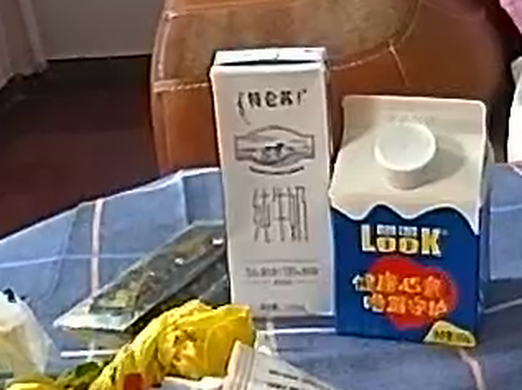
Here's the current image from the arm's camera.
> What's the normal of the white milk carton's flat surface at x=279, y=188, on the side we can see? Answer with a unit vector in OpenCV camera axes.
[-0.09, 0.37, -0.92]
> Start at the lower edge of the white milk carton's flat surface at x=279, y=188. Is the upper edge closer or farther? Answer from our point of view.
closer
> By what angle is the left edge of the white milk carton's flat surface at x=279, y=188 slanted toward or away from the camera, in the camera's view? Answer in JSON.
{"direction": "away", "degrees": 5}
